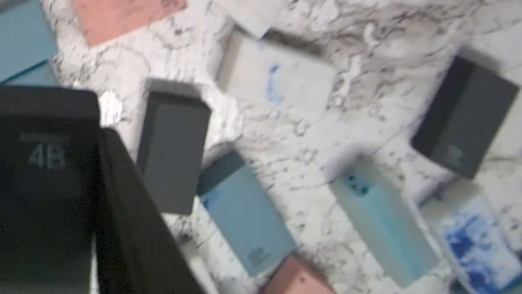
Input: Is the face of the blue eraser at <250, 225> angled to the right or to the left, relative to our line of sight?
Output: right
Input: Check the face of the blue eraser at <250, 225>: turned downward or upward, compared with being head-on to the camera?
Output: down
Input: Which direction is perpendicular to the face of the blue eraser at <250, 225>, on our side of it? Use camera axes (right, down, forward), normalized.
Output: x=0.46, y=0.54, z=-0.70
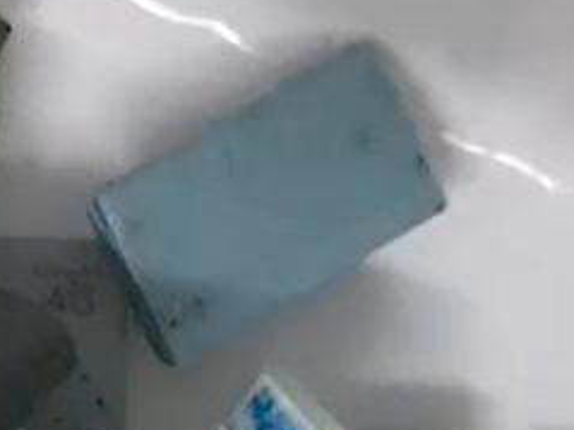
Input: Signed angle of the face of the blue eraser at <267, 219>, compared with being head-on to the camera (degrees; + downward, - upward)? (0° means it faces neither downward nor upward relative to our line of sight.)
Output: -1
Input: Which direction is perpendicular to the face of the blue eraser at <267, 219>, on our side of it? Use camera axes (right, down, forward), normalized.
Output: x=0.23, y=-0.02, z=-0.97
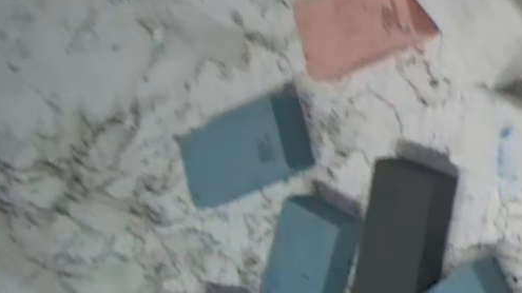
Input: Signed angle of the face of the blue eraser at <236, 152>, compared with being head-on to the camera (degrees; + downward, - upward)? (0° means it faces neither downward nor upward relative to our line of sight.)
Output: 5
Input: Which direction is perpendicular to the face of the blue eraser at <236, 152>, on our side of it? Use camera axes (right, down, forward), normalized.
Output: x=-0.79, y=0.05, z=-0.61
